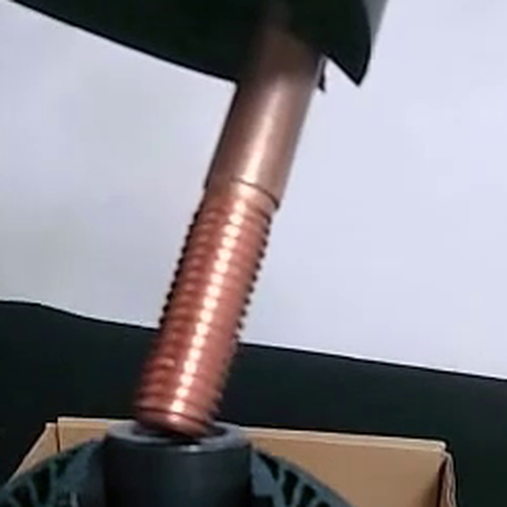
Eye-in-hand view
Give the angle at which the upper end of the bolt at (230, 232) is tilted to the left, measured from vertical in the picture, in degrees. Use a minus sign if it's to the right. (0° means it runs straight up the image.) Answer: -17
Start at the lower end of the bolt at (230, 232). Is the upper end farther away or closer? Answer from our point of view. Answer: farther away
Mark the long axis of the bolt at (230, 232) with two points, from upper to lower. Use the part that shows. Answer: (295, 19) and (168, 433)
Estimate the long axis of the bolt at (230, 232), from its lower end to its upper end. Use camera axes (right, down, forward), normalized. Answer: [0.29, -0.94, 0.18]
